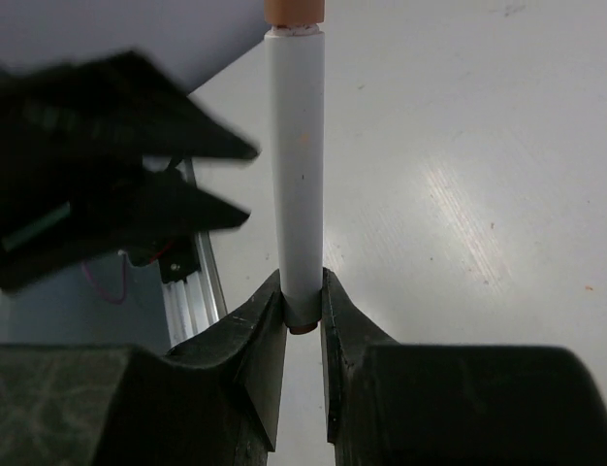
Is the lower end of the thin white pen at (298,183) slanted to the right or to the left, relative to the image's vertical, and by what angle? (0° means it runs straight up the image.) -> 1° right
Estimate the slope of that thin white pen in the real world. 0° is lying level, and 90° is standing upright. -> 47°
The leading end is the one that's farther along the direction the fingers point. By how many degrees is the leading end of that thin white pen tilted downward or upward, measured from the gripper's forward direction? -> 74° up
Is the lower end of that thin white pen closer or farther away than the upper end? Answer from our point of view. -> farther away
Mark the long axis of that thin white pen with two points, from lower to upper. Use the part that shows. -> (300,327) and (296,25)
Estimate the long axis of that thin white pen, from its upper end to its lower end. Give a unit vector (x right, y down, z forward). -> (0.01, 0.82, 0.57)
